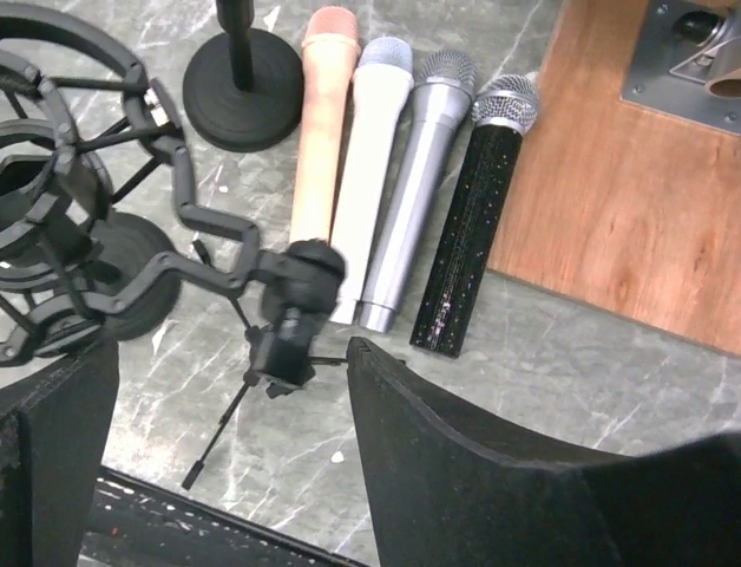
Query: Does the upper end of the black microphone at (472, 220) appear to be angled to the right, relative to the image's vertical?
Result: yes
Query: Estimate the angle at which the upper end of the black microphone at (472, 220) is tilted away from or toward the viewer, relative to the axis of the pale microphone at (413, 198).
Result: 0 degrees
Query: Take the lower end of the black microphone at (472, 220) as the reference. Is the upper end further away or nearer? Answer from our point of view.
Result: further away
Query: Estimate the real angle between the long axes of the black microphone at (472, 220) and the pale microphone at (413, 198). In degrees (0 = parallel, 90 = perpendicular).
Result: 0 degrees
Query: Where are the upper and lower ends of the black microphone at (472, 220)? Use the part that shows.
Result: (516, 75) and (431, 350)
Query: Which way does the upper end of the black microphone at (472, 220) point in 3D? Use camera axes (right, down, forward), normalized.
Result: [0.29, -0.95, 0.09]
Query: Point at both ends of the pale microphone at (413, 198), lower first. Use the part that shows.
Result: (372, 330) and (457, 51)
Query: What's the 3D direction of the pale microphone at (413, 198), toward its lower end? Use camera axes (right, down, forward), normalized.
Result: [-0.29, 0.95, -0.08]
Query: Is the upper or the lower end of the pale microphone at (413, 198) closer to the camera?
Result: the lower end
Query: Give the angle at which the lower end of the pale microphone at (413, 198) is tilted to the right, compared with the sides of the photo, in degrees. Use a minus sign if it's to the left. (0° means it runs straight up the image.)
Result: -17
